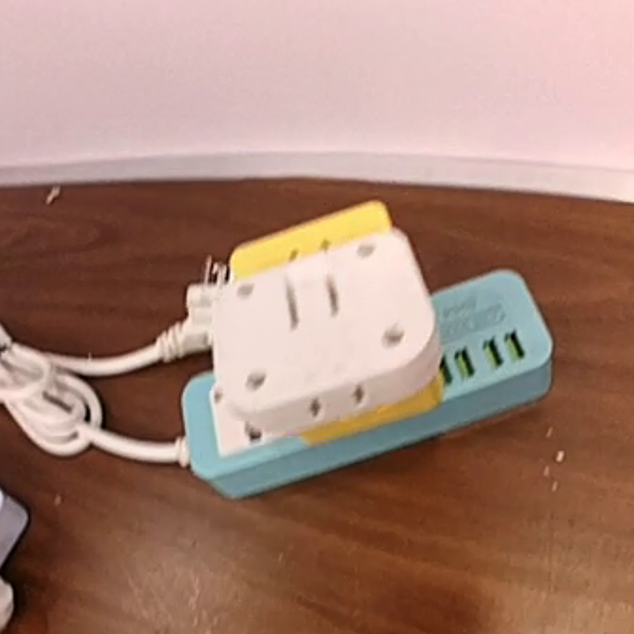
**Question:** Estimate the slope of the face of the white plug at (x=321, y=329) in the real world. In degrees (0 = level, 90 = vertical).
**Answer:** 3 degrees.

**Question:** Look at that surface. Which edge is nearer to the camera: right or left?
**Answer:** Right.

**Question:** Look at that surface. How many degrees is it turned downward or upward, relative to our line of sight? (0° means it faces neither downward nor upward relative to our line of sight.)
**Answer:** Up by 34 degrees.

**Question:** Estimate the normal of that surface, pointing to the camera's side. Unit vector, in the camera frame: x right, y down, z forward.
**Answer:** (-0.28, -0.55, -0.78)

